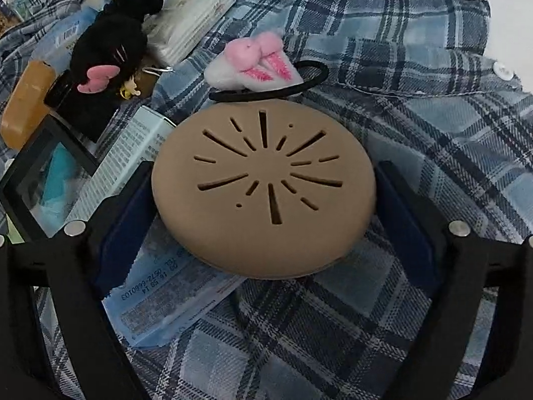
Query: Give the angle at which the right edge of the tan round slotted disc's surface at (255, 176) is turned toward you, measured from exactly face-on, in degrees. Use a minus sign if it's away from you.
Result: -3
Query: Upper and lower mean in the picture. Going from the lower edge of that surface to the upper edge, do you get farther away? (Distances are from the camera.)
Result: yes
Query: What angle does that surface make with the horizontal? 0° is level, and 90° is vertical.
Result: 24°
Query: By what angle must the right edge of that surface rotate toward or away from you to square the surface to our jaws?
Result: turn it toward me by 3°
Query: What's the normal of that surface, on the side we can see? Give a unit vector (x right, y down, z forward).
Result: [0.06, -0.57, -0.82]
